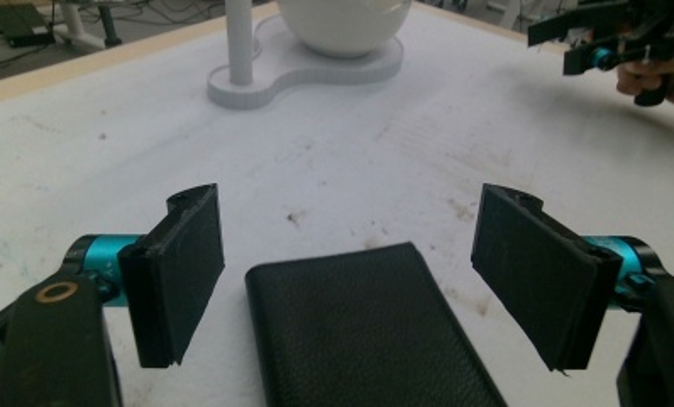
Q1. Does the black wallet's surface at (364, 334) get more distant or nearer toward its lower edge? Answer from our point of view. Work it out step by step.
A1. Normal (right, down, forward): x=0.14, y=-0.72, z=-0.67
Result: Nearer

